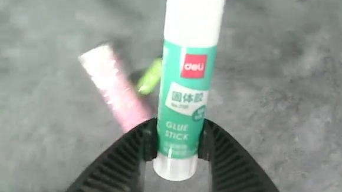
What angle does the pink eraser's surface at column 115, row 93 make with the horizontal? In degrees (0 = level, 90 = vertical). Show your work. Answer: Normal (right, down, forward): [0.00, 0.36, -0.93]
Up: [-0.08, 0.36, -0.93]
Result: 4 degrees.
